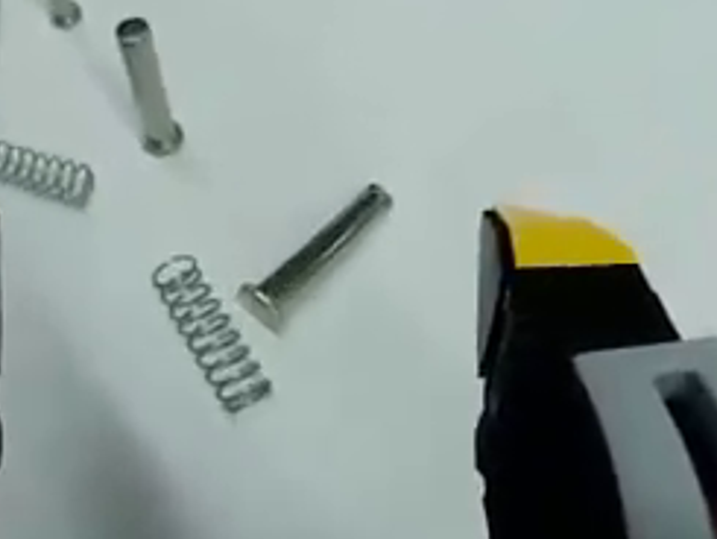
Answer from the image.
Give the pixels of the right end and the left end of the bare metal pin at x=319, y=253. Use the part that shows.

x=383, y=190 and x=252, y=314

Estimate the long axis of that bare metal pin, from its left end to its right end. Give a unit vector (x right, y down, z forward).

[0.64, -0.68, 0.37]

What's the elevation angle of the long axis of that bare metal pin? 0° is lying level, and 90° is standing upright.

1 degree.

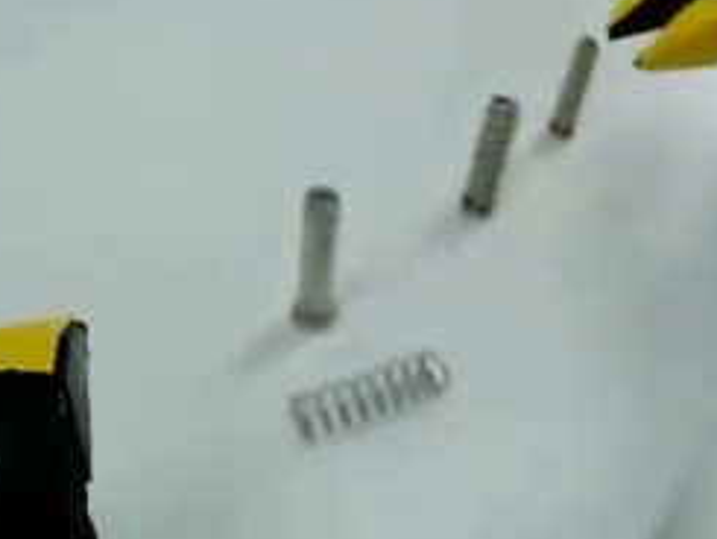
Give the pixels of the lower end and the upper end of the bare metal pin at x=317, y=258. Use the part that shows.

x=313, y=330 and x=322, y=185

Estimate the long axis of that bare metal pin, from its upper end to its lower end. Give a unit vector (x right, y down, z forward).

[-0.09, 0.65, 0.75]

